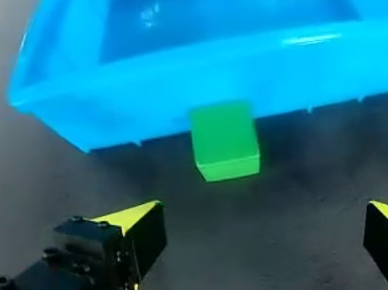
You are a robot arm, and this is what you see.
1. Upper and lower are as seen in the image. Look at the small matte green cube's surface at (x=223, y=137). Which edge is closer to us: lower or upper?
The lower edge.
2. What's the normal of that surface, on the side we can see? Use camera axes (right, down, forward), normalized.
x=-0.20, y=-0.33, z=-0.92
